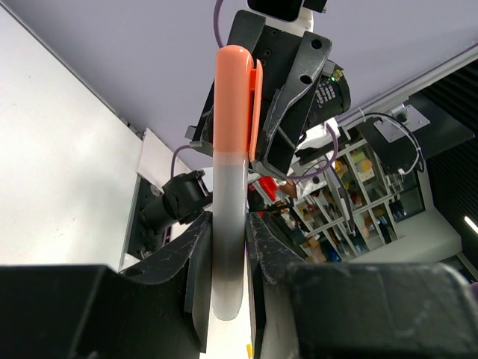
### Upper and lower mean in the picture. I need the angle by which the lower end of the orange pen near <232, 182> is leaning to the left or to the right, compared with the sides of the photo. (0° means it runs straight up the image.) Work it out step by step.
Ends: lower <225, 319>; upper <239, 45>
Result: 3° left.

